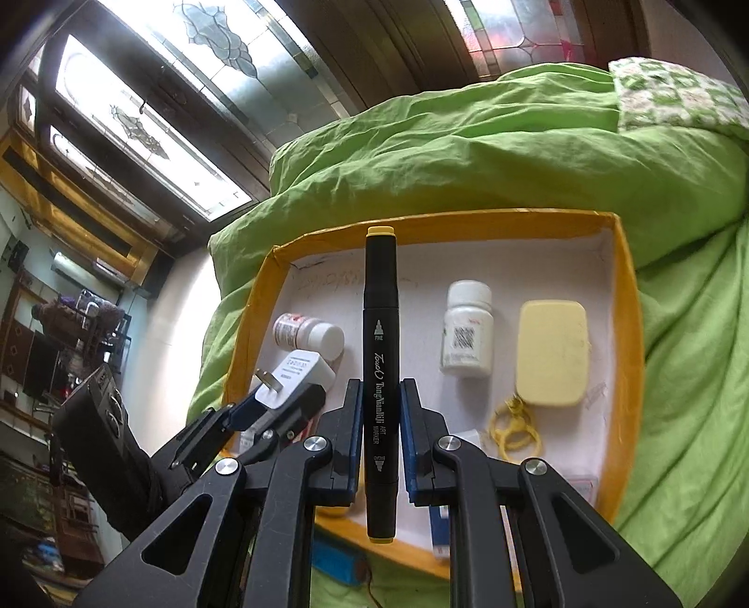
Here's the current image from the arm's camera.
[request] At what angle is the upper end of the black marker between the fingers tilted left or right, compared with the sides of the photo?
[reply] 0 degrees.
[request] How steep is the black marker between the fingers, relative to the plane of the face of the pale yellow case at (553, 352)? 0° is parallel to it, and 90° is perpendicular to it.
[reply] 10 degrees.
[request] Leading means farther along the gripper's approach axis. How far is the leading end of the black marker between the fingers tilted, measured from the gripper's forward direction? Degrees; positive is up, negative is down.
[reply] 68
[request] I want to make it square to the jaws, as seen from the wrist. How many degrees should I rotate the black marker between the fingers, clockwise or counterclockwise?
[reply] 0 degrees.
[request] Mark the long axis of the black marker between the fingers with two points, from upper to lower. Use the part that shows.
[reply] (380, 226) and (381, 542)
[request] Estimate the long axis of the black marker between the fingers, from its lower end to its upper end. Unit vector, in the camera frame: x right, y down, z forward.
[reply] (0.00, -0.99, 0.17)
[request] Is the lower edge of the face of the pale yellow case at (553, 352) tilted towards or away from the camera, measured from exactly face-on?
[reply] Towards the camera.
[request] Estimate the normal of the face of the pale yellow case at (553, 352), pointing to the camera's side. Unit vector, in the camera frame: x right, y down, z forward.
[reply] (-0.49, -0.31, -0.81)
